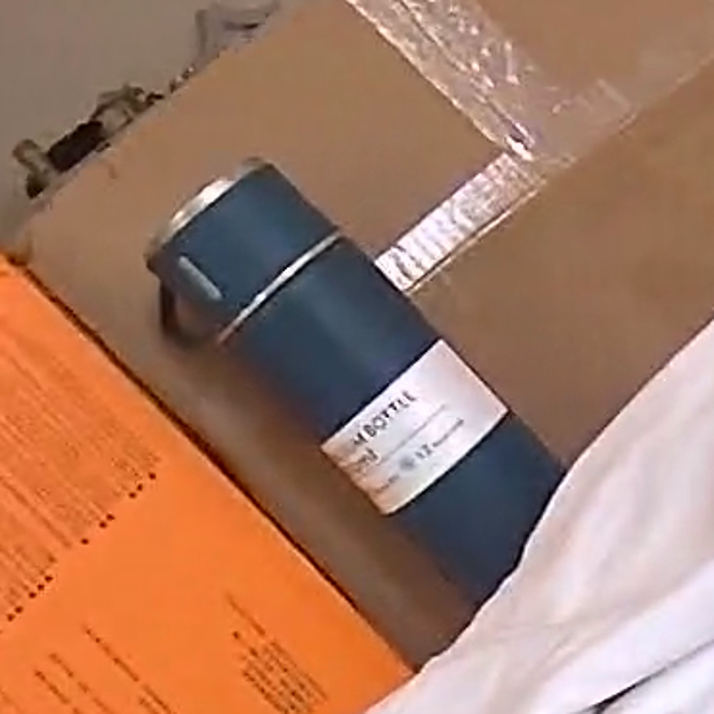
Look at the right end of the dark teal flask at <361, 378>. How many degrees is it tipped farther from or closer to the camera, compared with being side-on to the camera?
Closer to the camera by 1 degree
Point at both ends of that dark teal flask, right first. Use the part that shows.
<535, 555> and <183, 207>
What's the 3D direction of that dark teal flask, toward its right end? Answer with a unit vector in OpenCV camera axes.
x=0.70, y=0.72, z=-0.04
